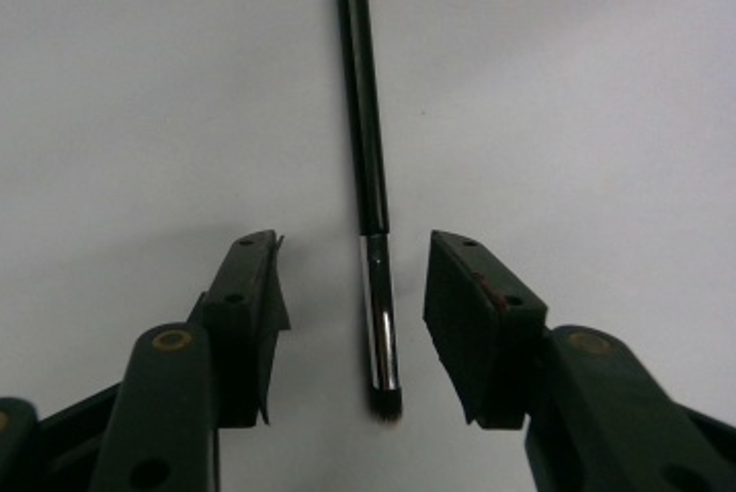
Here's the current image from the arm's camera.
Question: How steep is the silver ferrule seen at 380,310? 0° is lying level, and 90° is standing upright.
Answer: 4°

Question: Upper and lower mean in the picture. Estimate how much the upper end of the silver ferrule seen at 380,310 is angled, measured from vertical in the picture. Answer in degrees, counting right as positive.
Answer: -5

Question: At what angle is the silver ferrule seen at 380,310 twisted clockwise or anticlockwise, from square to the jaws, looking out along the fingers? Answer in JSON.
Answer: {"direction": "anticlockwise", "degrees": 6}

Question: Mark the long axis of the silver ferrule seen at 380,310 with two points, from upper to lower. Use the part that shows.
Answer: 373,235 and 386,388

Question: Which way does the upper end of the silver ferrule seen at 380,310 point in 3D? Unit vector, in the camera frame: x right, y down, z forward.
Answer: [-0.09, -0.99, -0.07]

